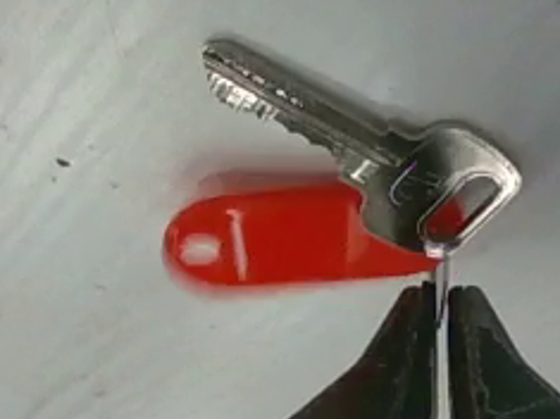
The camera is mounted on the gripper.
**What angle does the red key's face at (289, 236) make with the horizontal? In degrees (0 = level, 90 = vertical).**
17°.

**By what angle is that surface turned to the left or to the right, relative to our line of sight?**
5° to the left.

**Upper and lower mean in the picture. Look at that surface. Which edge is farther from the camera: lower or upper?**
The lower edge.

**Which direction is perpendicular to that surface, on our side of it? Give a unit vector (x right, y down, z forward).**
[-0.08, 0.58, -0.81]

